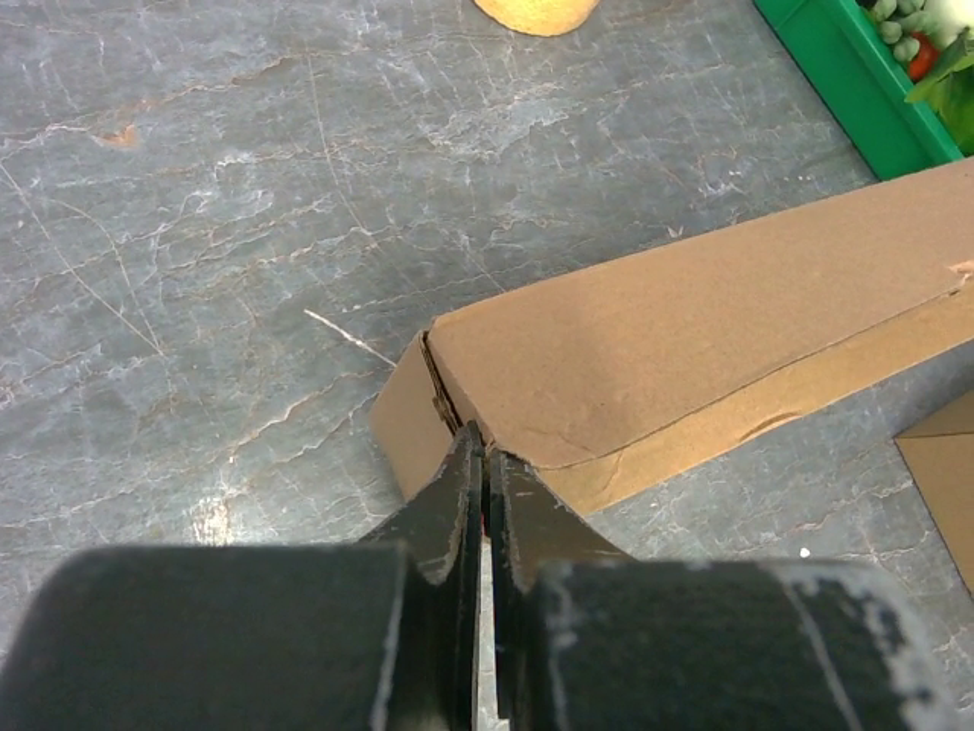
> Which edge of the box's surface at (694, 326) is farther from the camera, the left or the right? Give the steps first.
Normal (right, down, forward): x=0.13, y=-0.53, z=-0.84
Result: the right edge
